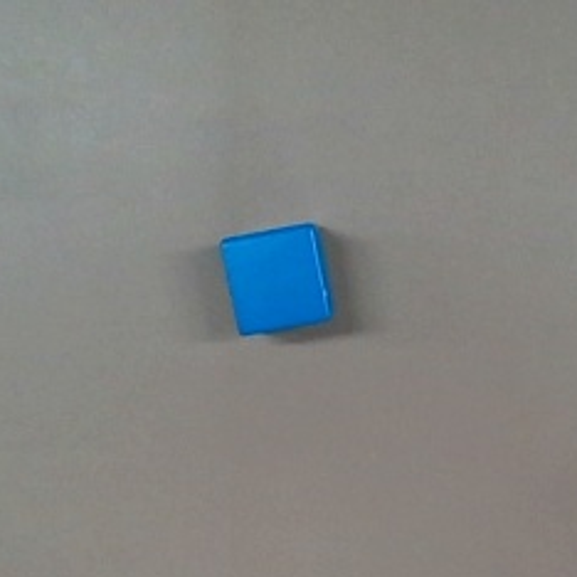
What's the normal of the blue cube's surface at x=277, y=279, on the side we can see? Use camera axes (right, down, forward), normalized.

[-0.10, 0.08, -0.99]

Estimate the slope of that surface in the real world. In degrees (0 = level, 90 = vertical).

2 degrees

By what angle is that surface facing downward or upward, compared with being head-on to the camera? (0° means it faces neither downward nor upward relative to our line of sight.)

4 degrees downward

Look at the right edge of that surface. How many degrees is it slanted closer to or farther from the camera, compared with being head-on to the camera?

6 degrees closer to the camera

